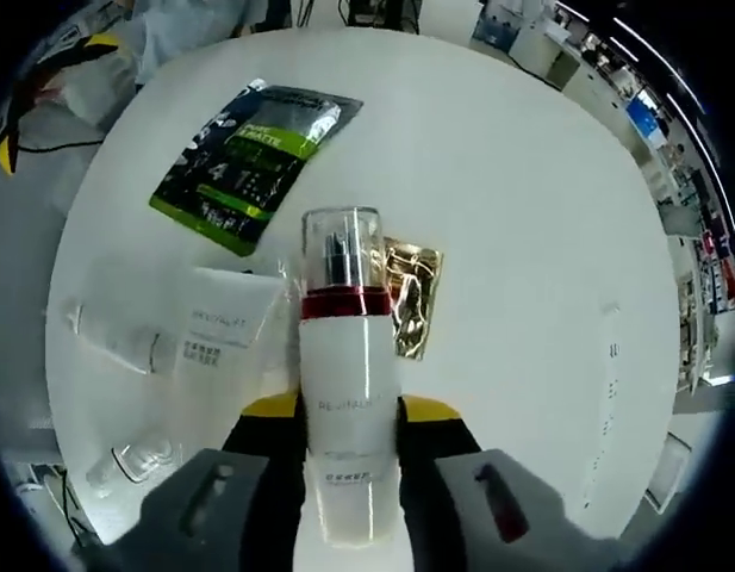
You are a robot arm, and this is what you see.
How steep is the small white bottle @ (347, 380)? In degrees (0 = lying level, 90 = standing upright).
3 degrees

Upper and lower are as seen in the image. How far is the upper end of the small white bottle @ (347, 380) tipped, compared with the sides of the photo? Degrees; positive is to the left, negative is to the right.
3

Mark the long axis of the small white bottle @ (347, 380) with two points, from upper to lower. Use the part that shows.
(340, 208) and (355, 546)

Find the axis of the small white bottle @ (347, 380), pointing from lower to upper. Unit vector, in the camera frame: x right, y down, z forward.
x=-0.06, y=-0.96, z=0.27

